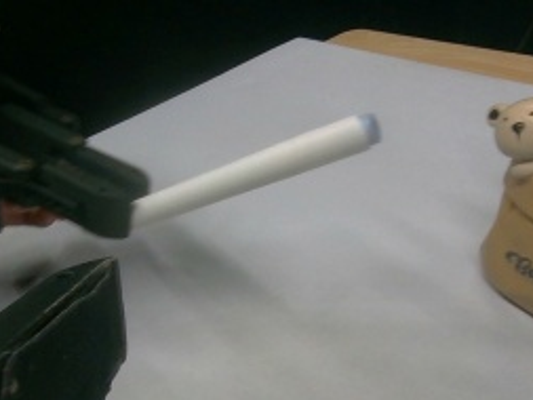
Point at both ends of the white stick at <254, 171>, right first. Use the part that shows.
<378, 126> and <129, 217>
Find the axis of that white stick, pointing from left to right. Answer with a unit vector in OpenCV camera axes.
(0.81, -0.26, -0.53)
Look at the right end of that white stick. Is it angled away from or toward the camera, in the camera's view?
Toward.
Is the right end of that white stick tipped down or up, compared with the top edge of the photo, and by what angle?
Up by 20 degrees.
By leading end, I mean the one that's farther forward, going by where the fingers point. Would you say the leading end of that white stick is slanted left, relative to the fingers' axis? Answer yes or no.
Yes.
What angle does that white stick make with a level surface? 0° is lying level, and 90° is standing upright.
19 degrees.
